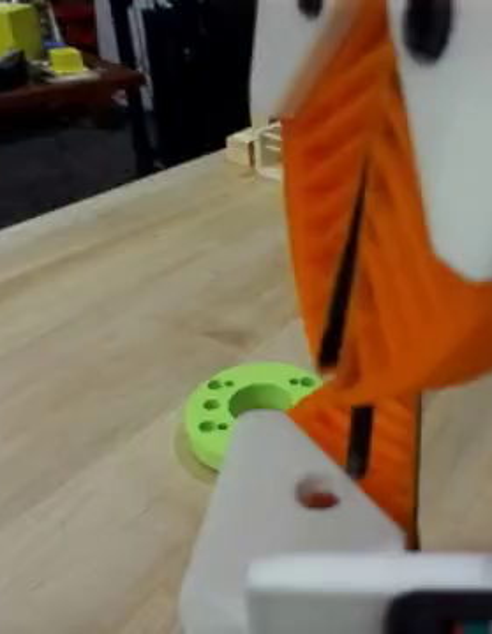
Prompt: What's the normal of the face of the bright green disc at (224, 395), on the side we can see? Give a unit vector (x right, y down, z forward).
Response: x=-0.07, y=-0.83, z=-0.55

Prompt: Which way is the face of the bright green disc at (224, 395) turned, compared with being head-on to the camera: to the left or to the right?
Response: Left

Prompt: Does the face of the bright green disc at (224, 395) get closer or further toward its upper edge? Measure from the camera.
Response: Further

